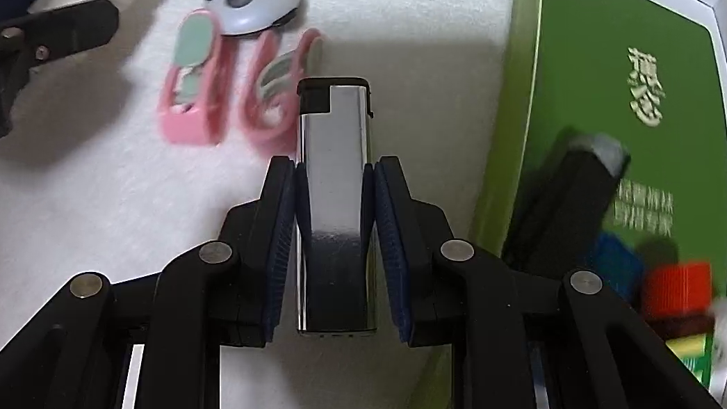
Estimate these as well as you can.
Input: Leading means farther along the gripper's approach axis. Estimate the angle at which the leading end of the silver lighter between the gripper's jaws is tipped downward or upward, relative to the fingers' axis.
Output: 47 deg up
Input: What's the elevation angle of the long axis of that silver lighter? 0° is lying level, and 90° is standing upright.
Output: 4 deg
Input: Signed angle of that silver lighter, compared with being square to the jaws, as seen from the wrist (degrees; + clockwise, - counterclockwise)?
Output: 1
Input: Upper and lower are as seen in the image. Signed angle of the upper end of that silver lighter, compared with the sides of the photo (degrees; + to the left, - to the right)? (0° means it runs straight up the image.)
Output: 0
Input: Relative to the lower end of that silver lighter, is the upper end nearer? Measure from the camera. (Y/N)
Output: N
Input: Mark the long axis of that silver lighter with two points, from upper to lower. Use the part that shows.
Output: column 334, row 77 and column 332, row 333
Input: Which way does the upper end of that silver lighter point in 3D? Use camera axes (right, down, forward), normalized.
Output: [-0.02, -0.99, 0.16]
